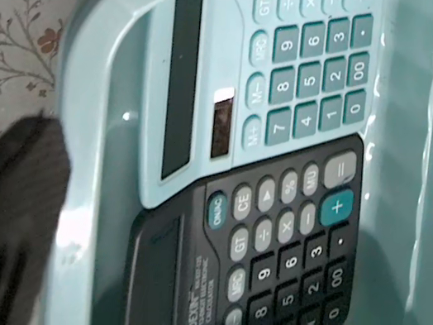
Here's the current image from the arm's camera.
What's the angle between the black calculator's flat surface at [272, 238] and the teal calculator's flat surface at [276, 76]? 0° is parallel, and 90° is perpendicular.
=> 2 degrees
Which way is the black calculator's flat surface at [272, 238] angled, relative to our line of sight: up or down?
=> Down
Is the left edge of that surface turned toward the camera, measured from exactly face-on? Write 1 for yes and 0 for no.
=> 1
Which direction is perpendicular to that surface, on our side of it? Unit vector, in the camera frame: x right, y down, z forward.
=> [0.40, 0.52, -0.75]
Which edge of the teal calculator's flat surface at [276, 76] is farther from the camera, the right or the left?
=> The right edge
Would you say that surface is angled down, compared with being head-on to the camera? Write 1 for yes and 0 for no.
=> 1
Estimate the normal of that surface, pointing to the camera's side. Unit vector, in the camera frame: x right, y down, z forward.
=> [0.43, 0.49, -0.75]
